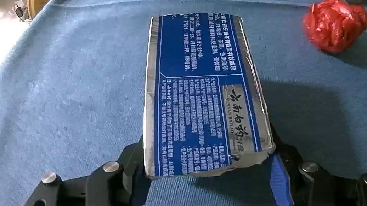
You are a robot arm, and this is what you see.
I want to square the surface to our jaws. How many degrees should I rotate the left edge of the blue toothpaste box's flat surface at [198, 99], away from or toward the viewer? Turn it away from the viewer by 1 degree
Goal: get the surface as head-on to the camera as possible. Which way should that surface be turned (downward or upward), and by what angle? Turn it downward by 27 degrees
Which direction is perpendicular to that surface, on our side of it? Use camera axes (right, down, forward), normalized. (-0.05, -0.45, -0.89)
